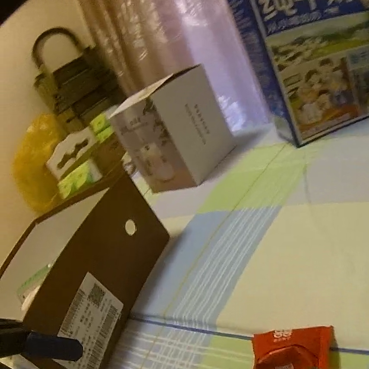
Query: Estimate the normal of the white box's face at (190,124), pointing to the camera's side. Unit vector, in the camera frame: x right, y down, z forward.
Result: [0.66, -0.08, -0.75]
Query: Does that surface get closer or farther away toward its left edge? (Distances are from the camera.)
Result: closer
